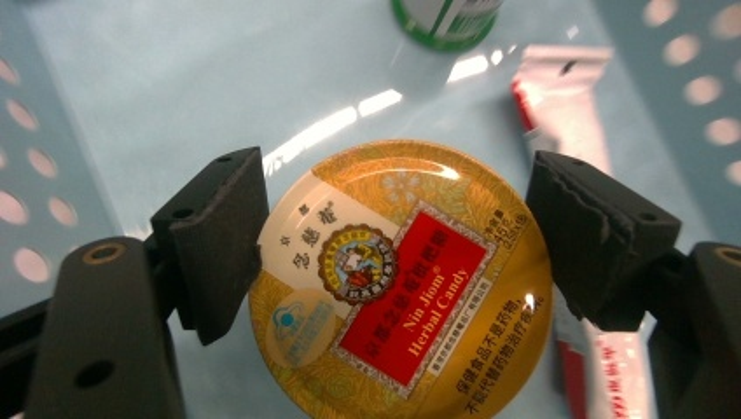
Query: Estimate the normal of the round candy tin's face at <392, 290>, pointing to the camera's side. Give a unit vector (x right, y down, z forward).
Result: [-0.01, -0.08, -1.00]
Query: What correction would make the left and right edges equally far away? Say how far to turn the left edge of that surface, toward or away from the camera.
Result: turn it away from the camera by 3 degrees
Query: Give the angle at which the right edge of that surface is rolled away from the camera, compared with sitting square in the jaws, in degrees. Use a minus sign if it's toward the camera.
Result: 0
